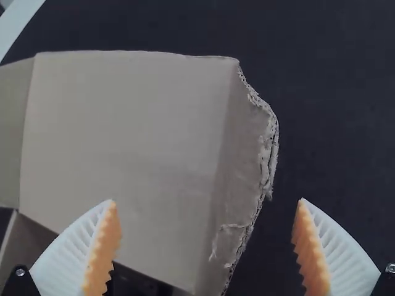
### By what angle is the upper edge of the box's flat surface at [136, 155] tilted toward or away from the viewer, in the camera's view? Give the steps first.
Normal (right, down, forward): [-0.37, -0.01, -0.93]
Result: 1 degree toward

